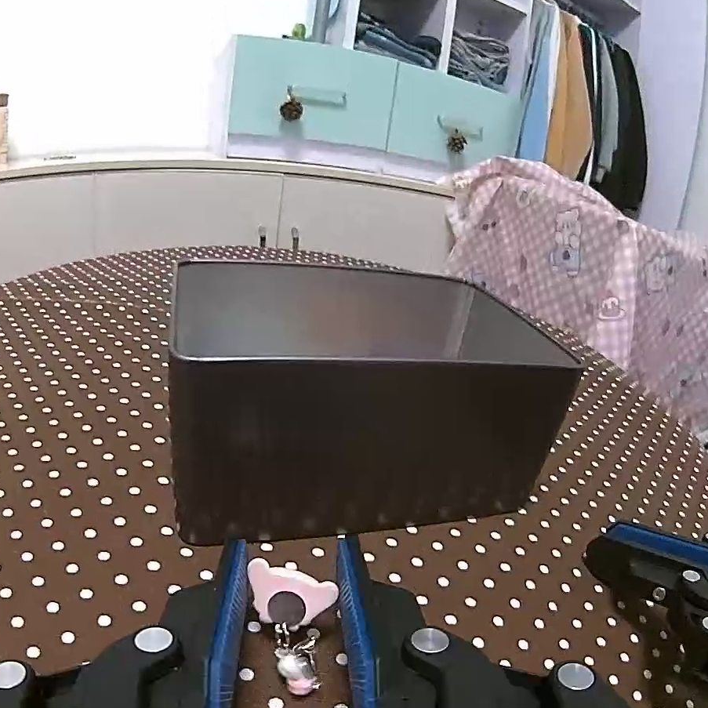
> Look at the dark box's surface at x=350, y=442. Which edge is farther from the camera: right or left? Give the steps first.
Normal (right, down, forward): (0.32, 0.45, -0.83)
Result: Right
